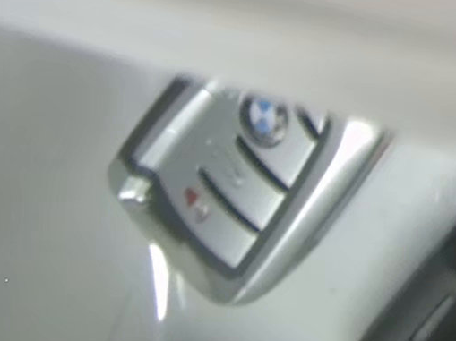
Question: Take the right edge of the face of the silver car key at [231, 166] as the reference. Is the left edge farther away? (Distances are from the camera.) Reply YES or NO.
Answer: YES

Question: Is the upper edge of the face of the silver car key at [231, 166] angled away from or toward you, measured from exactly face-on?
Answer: Toward.

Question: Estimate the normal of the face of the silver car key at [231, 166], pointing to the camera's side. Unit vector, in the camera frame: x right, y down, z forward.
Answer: [-0.71, 0.43, -0.55]

